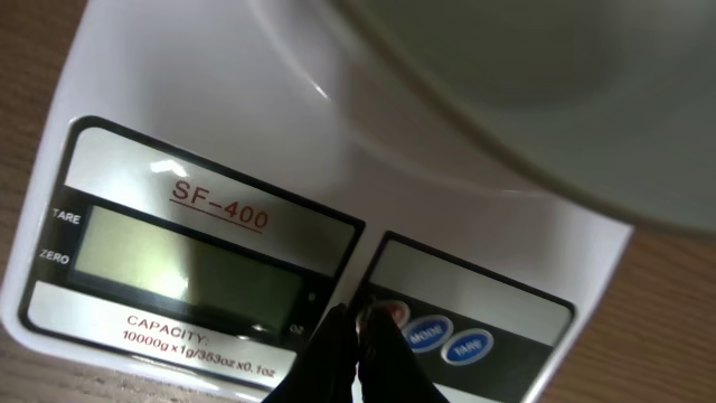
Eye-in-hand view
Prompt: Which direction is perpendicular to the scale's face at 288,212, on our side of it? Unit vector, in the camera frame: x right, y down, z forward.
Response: [0.16, 0.25, -0.96]

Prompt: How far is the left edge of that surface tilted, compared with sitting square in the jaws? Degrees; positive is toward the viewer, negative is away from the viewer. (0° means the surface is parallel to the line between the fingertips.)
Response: 10

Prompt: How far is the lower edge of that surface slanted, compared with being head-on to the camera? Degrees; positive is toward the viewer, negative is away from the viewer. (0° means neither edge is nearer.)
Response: -16

